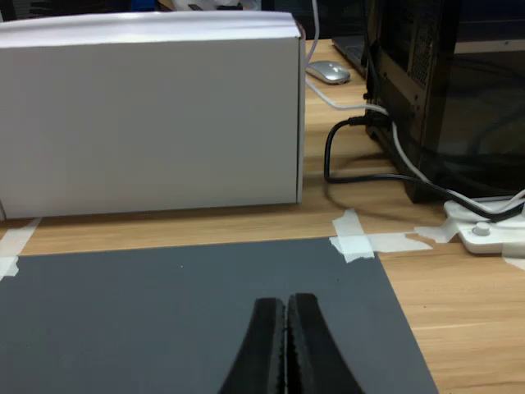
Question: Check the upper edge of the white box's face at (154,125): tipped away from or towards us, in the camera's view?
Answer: Towards us.

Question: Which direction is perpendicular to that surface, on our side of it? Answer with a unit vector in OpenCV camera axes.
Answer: x=0.07, y=0.58, z=-0.81

